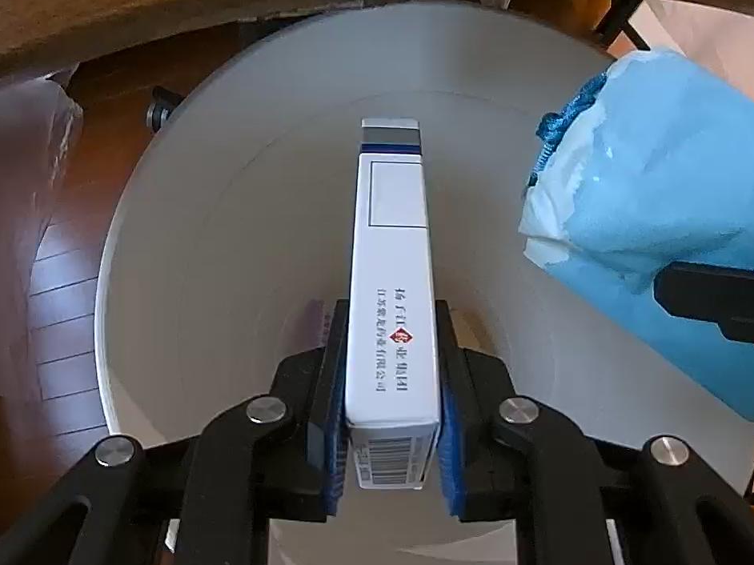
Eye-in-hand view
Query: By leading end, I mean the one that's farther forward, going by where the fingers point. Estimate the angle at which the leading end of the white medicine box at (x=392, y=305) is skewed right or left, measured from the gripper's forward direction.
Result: right by 1 deg
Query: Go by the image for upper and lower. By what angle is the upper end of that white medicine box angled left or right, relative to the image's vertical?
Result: 0 deg
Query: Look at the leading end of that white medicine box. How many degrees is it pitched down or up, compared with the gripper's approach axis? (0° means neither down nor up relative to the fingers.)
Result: up by 32 deg
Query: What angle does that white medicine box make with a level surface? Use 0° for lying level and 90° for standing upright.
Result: 18 deg
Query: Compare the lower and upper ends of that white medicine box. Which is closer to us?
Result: lower
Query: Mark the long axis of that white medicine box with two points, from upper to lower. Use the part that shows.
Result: (x=391, y=120) and (x=392, y=489)
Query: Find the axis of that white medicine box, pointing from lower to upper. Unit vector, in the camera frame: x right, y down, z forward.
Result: [0.02, -0.84, 0.55]
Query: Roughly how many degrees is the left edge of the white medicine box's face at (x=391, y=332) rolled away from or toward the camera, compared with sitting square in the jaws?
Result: toward by 1 deg
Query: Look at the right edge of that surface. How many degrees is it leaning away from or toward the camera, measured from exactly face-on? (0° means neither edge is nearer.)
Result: away by 2 deg
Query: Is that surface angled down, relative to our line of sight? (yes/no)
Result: no
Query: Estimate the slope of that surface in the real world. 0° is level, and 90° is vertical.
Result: 20 deg
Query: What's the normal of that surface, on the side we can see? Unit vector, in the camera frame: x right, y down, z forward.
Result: [0.01, -0.55, -0.84]
